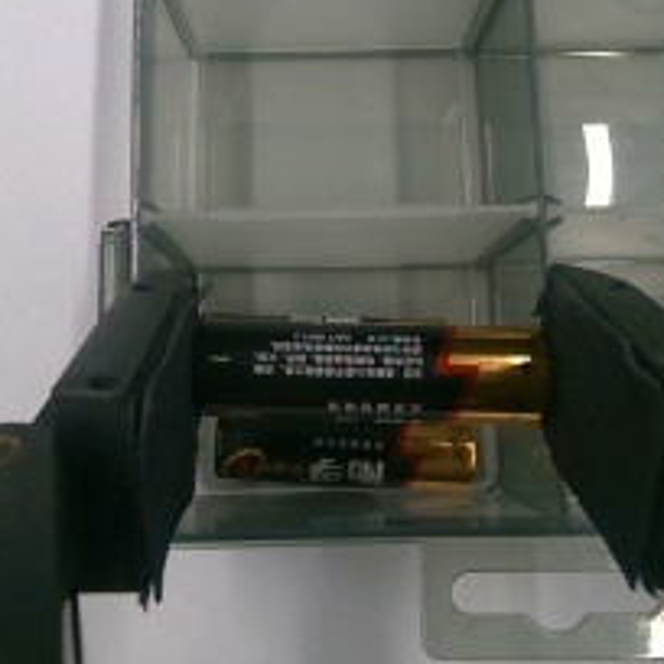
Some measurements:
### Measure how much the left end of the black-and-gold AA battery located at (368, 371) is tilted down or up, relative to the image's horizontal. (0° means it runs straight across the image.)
up by 3 degrees

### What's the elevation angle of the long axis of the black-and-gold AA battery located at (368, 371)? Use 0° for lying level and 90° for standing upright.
0 degrees

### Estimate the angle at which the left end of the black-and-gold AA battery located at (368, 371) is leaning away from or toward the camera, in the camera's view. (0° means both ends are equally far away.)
toward by 4 degrees

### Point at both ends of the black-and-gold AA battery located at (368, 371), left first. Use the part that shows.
(195, 362) and (548, 380)

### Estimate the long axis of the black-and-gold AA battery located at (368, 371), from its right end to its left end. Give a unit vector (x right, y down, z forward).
[-1.00, -0.05, -0.01]

